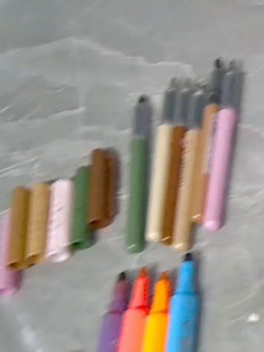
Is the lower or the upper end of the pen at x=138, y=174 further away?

upper

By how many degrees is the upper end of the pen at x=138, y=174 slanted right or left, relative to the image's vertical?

2 deg right

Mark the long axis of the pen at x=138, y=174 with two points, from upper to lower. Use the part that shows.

x=141, y=95 and x=135, y=253

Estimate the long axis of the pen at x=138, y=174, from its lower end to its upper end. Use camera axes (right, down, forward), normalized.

[0.03, -0.81, 0.58]

